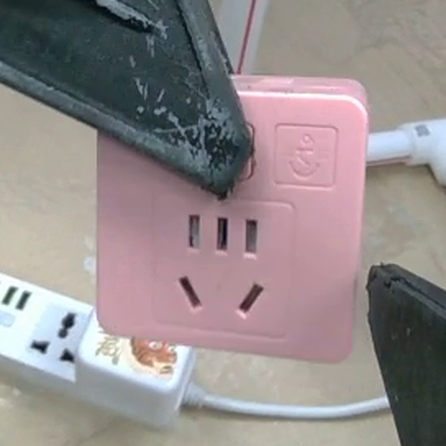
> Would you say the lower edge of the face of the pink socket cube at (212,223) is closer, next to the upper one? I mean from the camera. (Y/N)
N
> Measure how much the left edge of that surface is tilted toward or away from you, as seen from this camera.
away from me by 10 deg
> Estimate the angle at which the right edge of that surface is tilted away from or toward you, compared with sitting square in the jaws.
toward me by 13 deg
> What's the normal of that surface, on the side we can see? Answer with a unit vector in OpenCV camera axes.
(-0.15, 0.24, -0.96)
